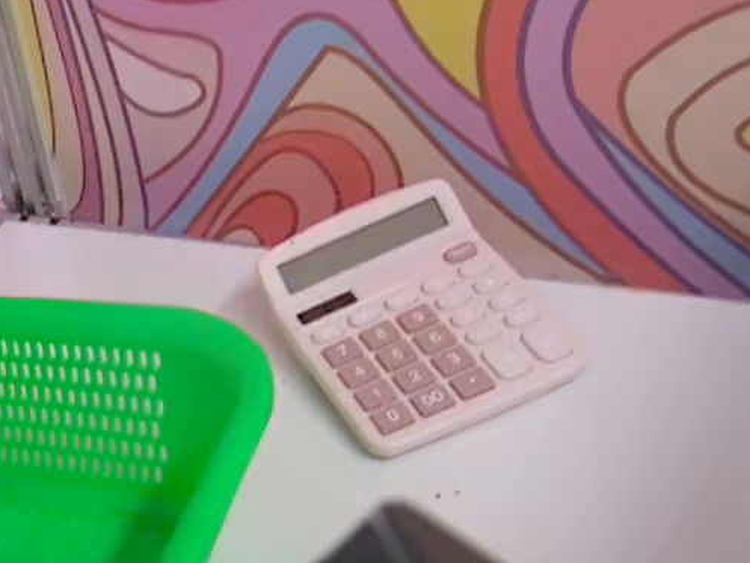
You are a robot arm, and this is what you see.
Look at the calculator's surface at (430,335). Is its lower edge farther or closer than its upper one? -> closer
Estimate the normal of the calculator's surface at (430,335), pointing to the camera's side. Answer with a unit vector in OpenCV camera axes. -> x=0.03, y=-0.73, z=-0.68
